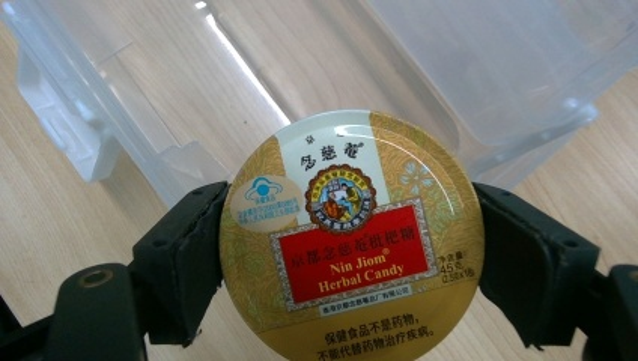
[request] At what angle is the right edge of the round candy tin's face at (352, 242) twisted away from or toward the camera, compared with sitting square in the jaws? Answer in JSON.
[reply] {"direction": "away", "degrees": 1}
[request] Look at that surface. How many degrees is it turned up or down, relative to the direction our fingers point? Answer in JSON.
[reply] {"direction": "up", "degrees": 18}
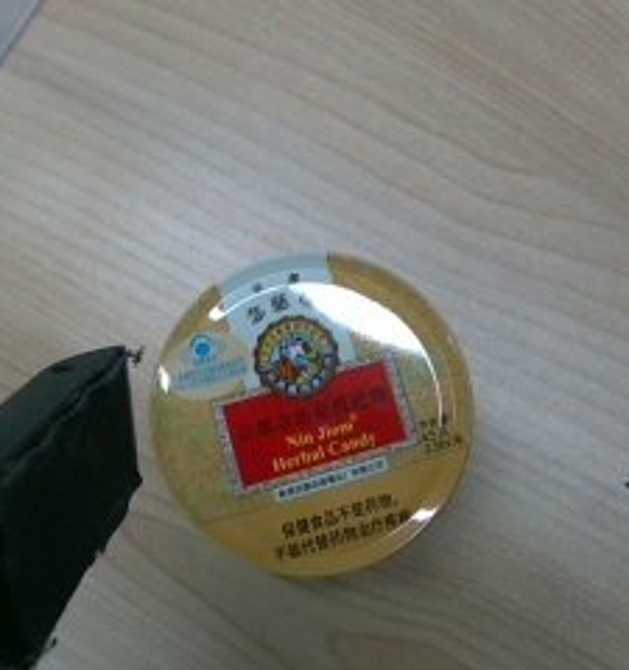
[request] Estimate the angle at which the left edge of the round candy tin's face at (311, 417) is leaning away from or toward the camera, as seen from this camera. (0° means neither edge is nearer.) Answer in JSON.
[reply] {"direction": "away", "degrees": 1}
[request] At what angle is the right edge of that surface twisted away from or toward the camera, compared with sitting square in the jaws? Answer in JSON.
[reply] {"direction": "away", "degrees": 1}
